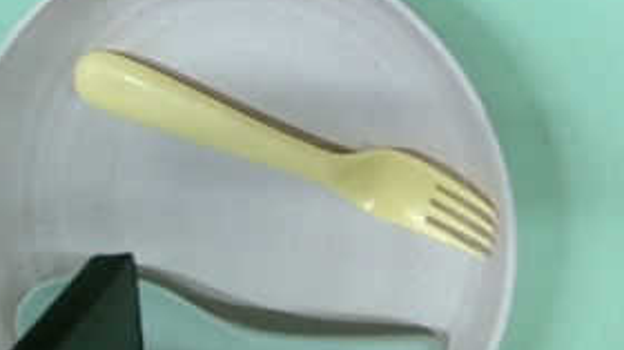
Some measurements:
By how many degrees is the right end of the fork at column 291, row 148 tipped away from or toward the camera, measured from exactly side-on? 13 degrees toward.
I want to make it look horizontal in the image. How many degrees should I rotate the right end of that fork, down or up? Turn it 20 degrees up.
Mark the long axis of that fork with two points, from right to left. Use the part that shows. column 499, row 224 and column 74, row 68
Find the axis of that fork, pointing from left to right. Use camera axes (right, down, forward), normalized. (0.92, 0.35, -0.17)
